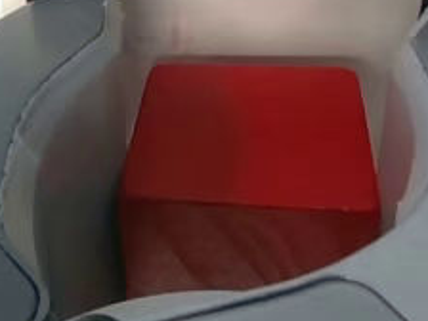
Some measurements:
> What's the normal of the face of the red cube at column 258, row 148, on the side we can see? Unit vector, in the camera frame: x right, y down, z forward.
[0.02, -0.70, -0.71]
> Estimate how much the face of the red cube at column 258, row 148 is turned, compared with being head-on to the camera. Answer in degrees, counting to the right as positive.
4
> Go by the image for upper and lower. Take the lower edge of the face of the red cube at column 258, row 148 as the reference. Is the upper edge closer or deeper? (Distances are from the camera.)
deeper
